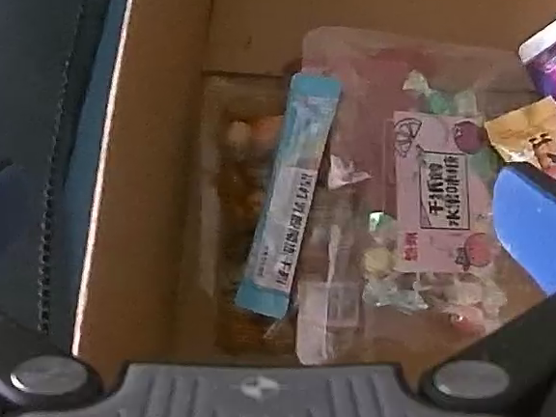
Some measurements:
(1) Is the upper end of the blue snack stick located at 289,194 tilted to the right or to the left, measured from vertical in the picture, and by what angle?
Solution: 14° right
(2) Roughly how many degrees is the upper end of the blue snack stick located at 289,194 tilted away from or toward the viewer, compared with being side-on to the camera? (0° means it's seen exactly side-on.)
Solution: 5° away
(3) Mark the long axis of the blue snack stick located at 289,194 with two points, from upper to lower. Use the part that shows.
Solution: 318,74 and 258,314
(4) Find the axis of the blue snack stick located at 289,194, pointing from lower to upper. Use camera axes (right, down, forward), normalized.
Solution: [0.24, -0.97, 0.07]
